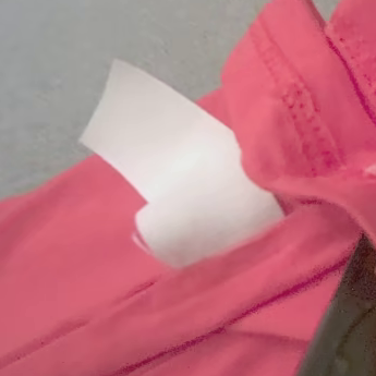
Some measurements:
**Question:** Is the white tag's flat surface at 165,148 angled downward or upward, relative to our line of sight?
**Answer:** up

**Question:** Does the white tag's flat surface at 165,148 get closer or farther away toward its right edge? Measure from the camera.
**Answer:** closer

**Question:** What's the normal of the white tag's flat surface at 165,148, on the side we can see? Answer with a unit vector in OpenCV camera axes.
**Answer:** x=-0.43, y=-0.36, z=-0.83

